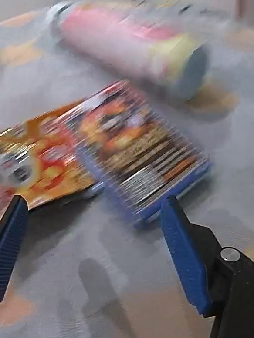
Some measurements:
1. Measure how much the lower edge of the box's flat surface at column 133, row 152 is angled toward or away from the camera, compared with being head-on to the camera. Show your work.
Normal (right, down, forward): (-0.12, -0.44, -0.89)
Result: toward by 30°
